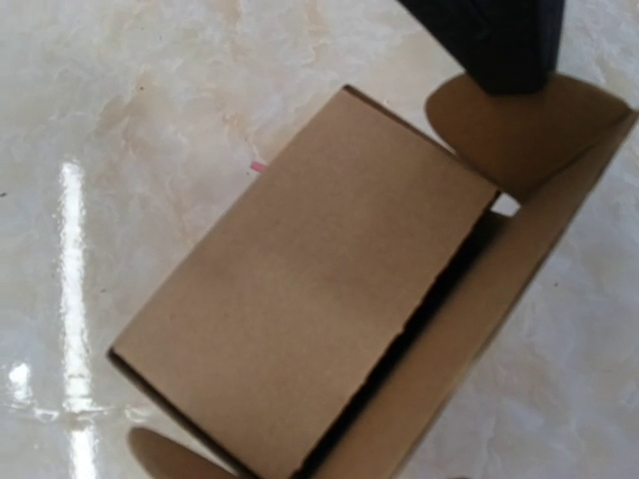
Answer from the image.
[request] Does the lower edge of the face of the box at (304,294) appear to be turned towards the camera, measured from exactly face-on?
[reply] yes
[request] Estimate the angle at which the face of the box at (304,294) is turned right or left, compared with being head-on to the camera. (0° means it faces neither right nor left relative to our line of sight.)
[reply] left by 2°
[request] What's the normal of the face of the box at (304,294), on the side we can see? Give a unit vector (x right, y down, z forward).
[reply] (0.00, -0.37, -0.93)
